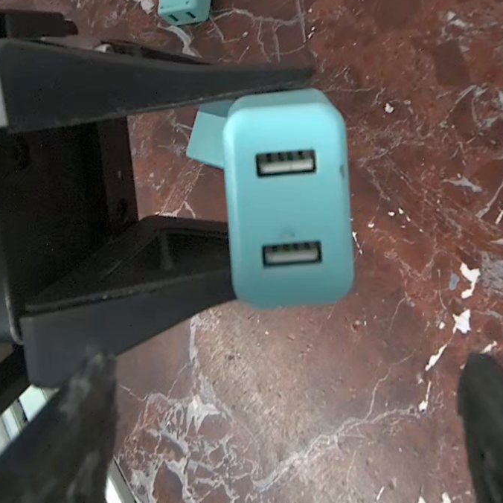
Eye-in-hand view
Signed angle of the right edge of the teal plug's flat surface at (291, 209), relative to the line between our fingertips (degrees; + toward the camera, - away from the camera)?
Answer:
0
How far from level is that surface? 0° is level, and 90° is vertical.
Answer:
37°
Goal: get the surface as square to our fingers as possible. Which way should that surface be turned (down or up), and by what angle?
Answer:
Turn it 23° down
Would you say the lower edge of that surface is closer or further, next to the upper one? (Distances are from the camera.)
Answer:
Further
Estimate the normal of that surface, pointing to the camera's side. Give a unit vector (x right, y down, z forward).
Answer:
x=-0.04, y=0.35, z=-0.93
